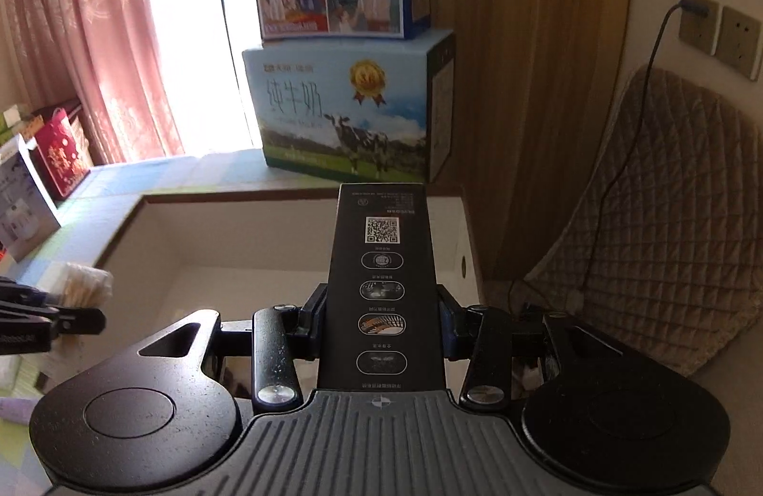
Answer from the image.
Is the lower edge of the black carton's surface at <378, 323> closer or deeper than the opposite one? Closer.
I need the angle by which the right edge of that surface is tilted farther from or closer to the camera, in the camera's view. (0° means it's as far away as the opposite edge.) 2 deg closer.
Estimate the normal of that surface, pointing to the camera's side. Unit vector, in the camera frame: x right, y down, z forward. (-0.02, -0.70, -0.72)
